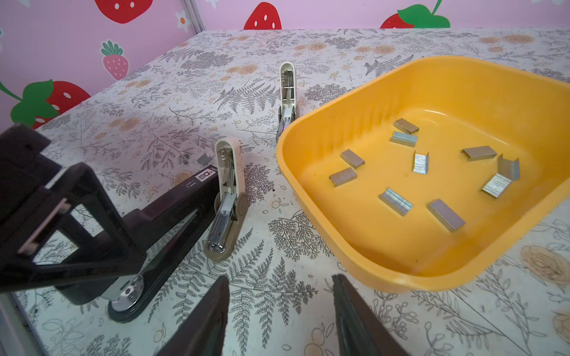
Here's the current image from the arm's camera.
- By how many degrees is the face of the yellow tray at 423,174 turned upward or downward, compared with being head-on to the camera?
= Up by 42°
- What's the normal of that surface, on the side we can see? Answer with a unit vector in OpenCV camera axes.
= (-0.17, -0.63, -0.76)
